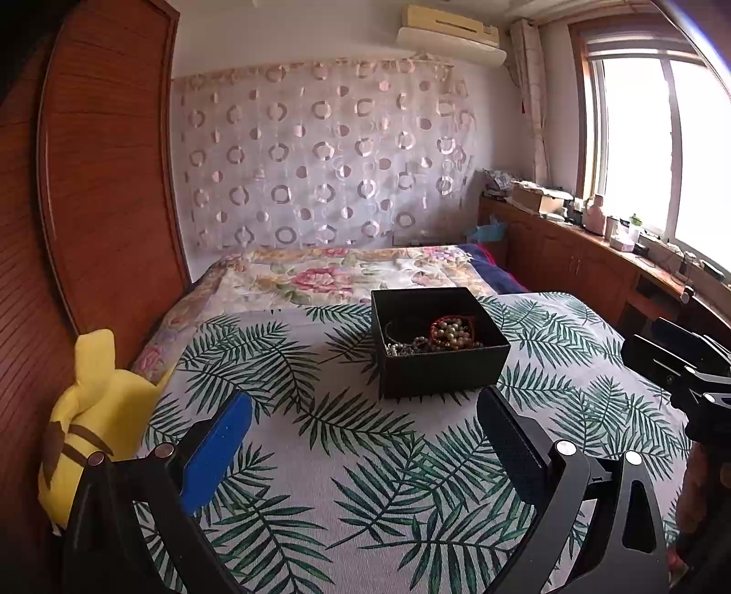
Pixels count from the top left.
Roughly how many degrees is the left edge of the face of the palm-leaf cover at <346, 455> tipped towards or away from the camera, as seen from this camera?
3 degrees away from the camera

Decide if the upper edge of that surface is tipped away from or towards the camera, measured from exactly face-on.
away from the camera

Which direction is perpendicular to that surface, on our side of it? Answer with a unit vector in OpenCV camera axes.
x=-0.01, y=-0.88, z=-0.48

